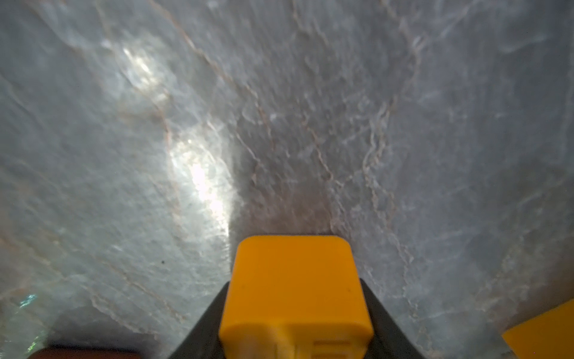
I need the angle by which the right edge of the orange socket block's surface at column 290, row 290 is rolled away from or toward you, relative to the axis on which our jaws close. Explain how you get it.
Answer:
Normal (right, down, forward): (0.04, -0.77, -0.63)
Line between the fingertips: (1.00, 0.00, -0.01)
Result: 3 degrees away from me
